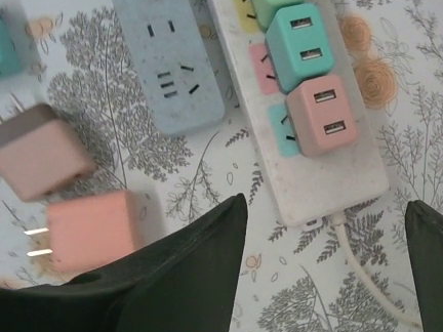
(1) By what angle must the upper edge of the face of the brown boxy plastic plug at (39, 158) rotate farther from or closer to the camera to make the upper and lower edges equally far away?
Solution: turn it closer to the camera by 4°
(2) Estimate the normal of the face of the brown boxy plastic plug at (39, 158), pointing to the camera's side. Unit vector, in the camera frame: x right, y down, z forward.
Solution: [0.06, -0.05, -1.00]
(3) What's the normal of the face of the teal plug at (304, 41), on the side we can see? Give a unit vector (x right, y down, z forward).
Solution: [0.04, -0.06, -1.00]
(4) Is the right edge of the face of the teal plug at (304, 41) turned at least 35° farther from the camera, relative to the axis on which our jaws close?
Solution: nope
